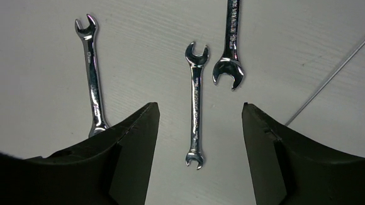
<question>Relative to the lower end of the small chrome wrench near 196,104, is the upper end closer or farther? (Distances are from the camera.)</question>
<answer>closer</answer>
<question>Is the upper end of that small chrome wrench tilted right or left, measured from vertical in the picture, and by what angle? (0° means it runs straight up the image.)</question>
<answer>1 degree right</answer>
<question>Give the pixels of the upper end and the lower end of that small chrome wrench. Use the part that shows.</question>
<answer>197,42 and 195,169</answer>
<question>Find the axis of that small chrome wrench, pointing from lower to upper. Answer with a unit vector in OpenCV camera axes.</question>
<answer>[0.00, -0.97, -0.26]</answer>
